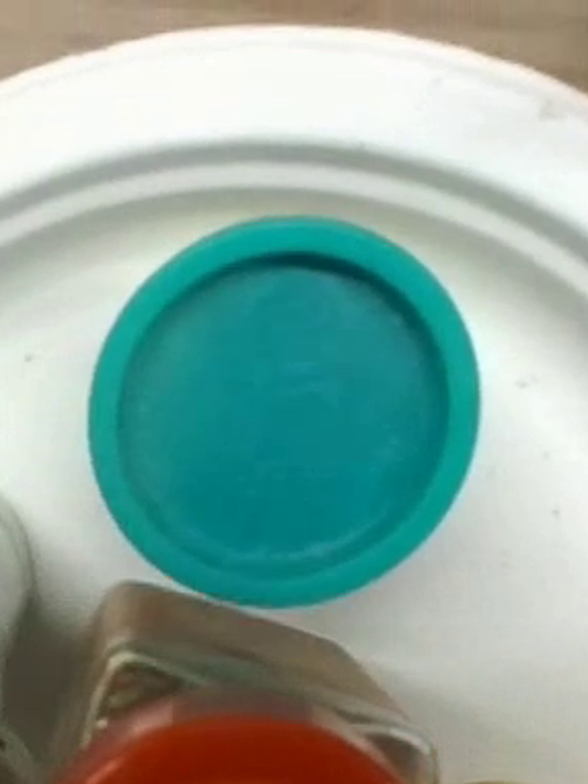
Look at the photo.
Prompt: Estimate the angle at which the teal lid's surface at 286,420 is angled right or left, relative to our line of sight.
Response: 5° right

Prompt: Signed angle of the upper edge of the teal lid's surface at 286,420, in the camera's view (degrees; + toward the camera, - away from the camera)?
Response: 6

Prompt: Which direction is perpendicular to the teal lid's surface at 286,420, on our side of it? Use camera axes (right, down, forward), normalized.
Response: x=0.08, y=0.09, z=-0.99

